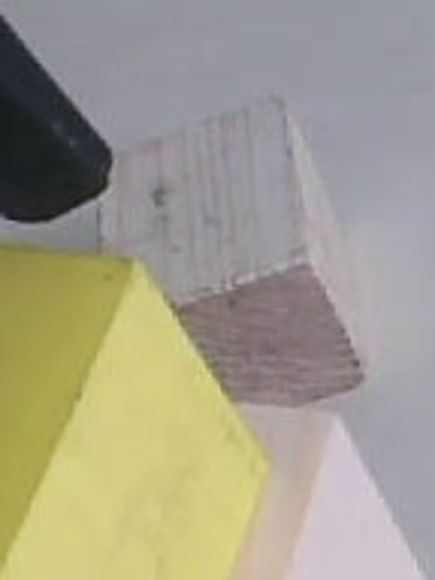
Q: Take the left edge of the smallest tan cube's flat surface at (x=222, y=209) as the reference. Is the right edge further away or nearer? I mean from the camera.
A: Nearer
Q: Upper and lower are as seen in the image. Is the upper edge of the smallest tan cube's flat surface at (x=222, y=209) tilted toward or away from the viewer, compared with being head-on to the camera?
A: Away from the viewer
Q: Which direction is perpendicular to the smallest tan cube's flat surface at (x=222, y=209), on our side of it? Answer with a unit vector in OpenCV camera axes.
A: [-0.36, -0.56, -0.74]
